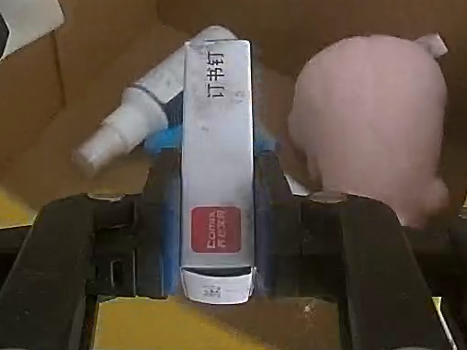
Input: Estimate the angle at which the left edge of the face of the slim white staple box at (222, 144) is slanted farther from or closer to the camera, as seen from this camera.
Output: Farther by 1 deg
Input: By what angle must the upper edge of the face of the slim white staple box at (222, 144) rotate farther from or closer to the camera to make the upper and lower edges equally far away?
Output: Turn it closer to the camera by 30 deg
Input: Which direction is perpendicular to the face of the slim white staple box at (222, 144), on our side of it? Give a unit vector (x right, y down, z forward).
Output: [0.00, -0.46, -0.89]
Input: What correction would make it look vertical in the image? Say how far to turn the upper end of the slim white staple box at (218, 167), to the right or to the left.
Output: Turn it left by 1 deg
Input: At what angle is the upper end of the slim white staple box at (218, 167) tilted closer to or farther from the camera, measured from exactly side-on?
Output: Farther by 31 deg
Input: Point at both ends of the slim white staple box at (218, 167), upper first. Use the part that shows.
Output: (220, 29) and (216, 304)
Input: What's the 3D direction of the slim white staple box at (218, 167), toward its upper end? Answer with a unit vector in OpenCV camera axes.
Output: [0.00, -0.87, 0.48]
